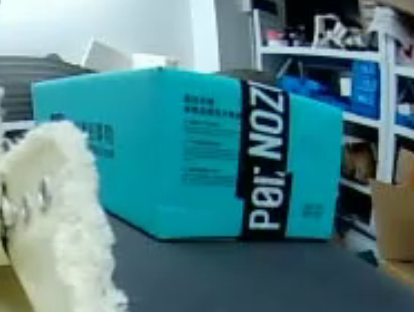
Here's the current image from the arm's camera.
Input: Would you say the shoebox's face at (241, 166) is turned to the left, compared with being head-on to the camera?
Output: No.
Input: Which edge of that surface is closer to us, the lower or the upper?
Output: The upper edge.
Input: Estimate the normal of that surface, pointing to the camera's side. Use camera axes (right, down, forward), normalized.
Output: (0.58, 0.14, -0.80)
